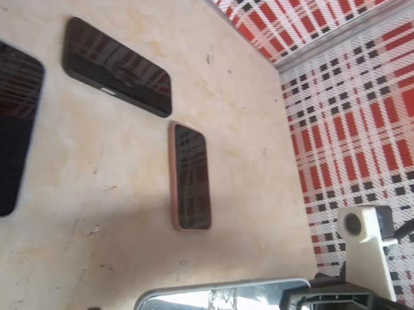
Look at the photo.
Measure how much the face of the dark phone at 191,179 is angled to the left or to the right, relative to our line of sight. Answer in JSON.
{"direction": "right", "degrees": 47}
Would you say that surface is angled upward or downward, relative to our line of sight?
up
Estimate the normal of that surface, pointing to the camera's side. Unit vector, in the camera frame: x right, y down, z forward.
x=0.75, y=-0.29, z=-0.60
